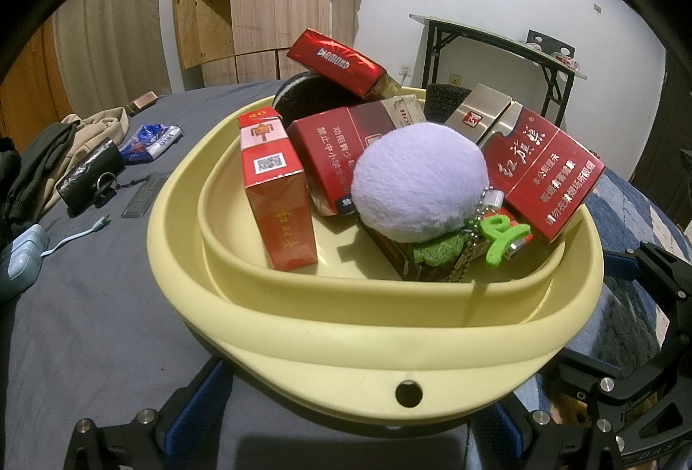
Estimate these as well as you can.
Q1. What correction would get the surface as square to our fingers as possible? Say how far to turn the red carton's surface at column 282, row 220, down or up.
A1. Turn it 38° up.

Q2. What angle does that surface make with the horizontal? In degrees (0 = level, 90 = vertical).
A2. 84°.

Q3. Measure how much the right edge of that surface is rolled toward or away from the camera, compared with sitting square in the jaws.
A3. 19° away.

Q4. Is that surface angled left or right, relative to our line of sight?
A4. Right.

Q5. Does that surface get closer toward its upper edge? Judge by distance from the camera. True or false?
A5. True.

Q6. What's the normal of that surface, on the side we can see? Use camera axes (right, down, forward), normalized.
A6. x=0.34, y=0.63, z=-0.70

